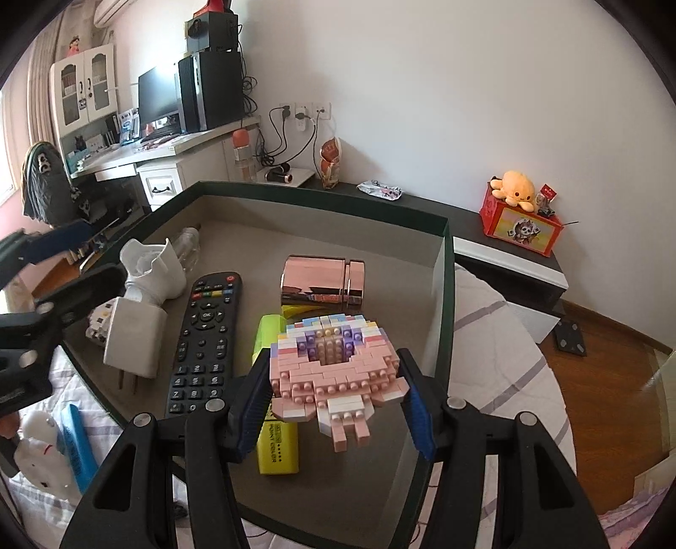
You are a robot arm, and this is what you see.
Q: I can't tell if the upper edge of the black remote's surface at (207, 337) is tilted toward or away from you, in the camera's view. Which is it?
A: away
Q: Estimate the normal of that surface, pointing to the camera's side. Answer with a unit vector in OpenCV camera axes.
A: (0.04, -0.78, -0.63)
